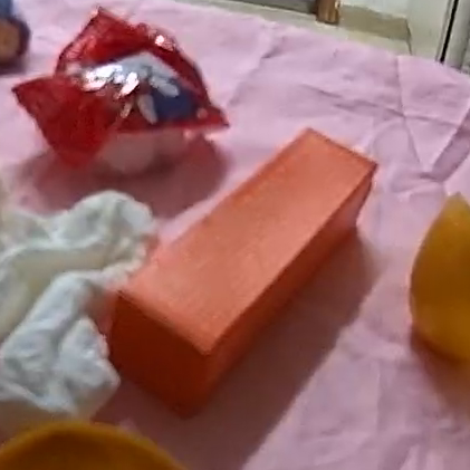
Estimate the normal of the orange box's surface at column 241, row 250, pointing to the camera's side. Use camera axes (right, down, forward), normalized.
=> [0.21, -0.74, -0.64]
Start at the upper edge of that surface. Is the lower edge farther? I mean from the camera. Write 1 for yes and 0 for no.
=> 0
